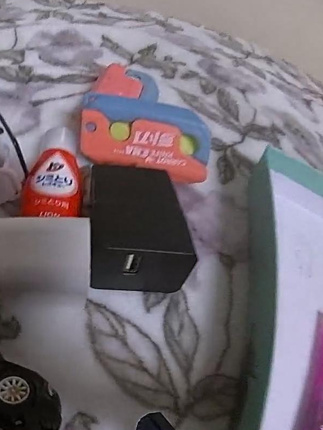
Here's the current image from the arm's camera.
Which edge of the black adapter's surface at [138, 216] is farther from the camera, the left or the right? Right
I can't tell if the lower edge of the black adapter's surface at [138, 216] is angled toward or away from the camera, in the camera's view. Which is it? Toward
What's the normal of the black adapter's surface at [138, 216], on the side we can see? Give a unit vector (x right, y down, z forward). [0.25, -0.68, -0.69]
